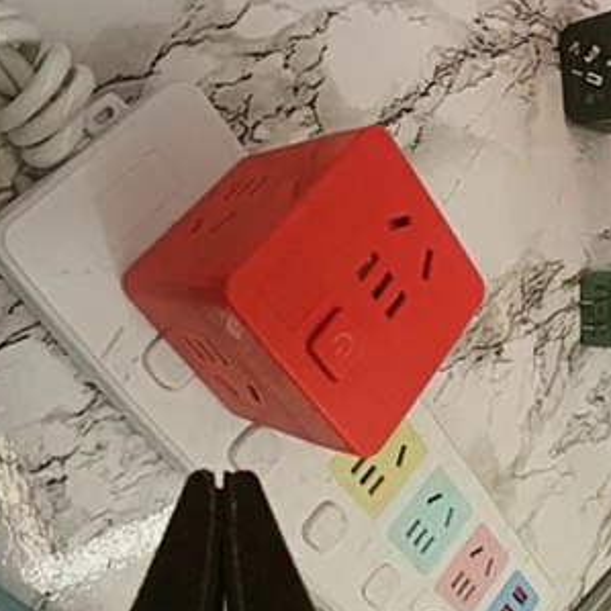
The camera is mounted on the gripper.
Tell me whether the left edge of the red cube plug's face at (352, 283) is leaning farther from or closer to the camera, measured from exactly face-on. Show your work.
Normal (right, down, forward): [0.58, 0.04, -0.81]
Result: closer
